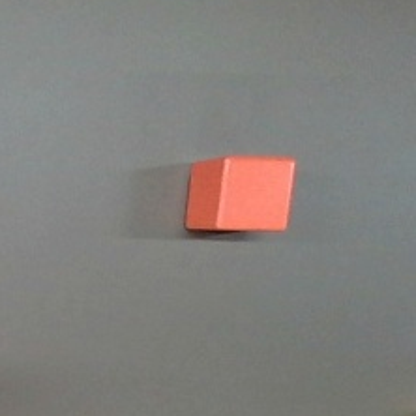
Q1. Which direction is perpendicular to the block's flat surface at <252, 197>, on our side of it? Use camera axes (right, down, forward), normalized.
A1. [0.47, 0.03, -0.88]

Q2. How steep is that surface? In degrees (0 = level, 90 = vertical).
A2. 1°

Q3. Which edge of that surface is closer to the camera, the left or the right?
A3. left

